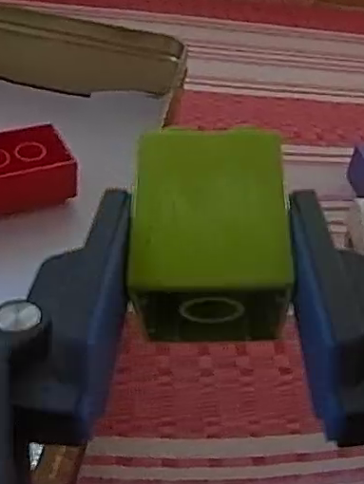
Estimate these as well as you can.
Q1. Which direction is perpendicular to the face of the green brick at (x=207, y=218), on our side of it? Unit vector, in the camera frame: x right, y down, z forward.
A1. (-0.03, -0.49, -0.87)

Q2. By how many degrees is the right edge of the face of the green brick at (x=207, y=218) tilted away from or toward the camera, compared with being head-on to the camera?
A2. 0°.

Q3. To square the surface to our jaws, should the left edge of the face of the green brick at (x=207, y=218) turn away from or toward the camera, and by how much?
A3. Turn it 1° toward the camera.

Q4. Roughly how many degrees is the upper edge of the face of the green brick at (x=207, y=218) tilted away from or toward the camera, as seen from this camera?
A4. 32° away.

